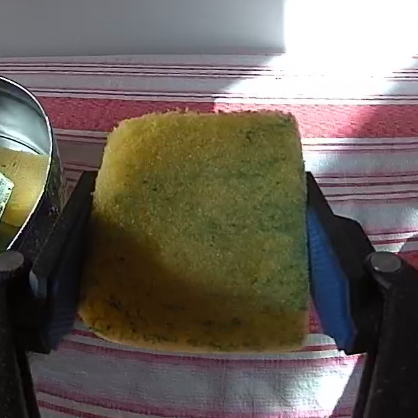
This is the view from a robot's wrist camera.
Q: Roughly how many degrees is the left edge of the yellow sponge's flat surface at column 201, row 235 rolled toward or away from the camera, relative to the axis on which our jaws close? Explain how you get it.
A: Normal (right, down, forward): x=0.00, y=-0.35, z=-0.94
Line between the fingertips: x=1.00, y=0.00, z=0.05
Result: away by 3°
